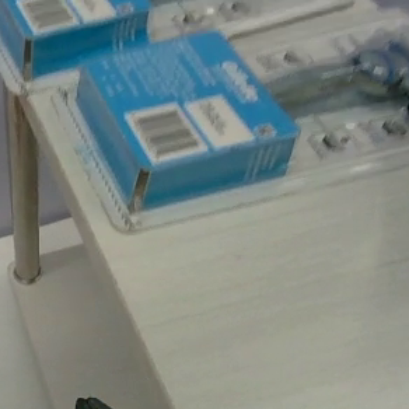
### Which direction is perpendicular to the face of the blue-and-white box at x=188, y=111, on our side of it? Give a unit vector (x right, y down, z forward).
(0.21, -0.67, -0.71)

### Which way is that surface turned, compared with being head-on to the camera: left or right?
Right.

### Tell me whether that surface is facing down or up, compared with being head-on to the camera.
Up.

